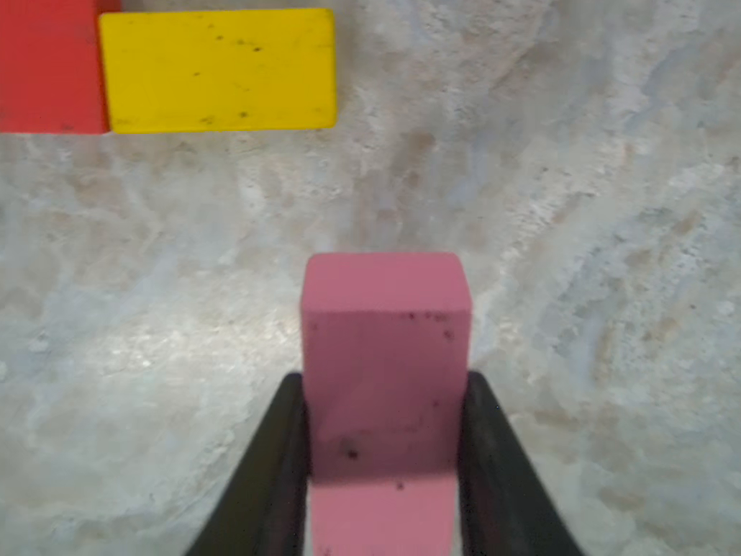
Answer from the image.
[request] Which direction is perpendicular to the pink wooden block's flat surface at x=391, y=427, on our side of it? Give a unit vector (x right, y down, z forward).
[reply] x=-0.01, y=0.51, z=-0.86
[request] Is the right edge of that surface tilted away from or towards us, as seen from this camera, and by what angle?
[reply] 3 degrees away
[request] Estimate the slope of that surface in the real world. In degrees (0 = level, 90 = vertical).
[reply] 4 degrees
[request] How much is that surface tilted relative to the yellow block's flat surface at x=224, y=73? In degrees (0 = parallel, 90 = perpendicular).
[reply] 4 degrees
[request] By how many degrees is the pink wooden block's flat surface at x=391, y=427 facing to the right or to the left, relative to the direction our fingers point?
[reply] 2 degrees right
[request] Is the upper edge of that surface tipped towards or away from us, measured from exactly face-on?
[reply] towards
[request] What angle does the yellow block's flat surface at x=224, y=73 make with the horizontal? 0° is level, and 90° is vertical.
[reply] 0 degrees
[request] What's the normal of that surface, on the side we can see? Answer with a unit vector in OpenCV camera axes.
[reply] x=-0.01, y=0.44, z=-0.90
